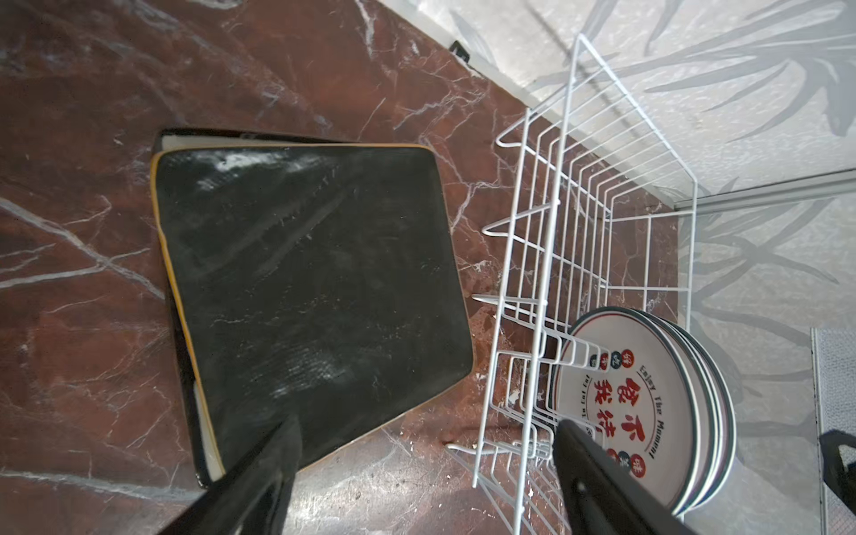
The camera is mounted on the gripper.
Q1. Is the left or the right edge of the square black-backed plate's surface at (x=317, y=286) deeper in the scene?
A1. the right edge

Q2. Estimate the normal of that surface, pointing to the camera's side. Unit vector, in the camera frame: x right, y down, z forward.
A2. (0.56, -0.01, -0.83)

